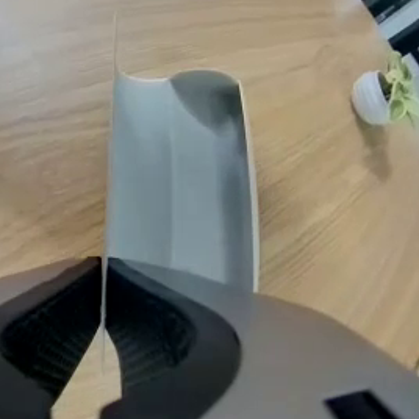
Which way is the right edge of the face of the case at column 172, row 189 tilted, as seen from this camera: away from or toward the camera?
Away

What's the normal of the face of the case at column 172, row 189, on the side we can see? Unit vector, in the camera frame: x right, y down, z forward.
(0.51, -0.01, -0.86)

